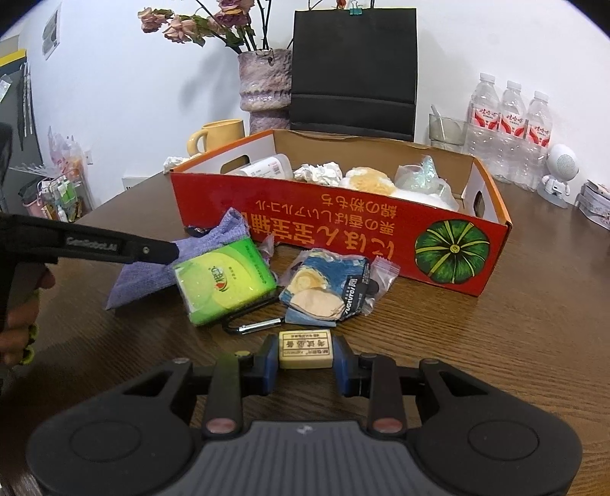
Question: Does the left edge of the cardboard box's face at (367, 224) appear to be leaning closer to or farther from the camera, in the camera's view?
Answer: Farther from the camera

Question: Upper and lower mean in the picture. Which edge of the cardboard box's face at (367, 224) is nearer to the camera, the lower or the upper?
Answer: The upper edge

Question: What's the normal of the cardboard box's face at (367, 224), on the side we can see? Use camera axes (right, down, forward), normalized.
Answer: (-0.41, 0.54, -0.73)

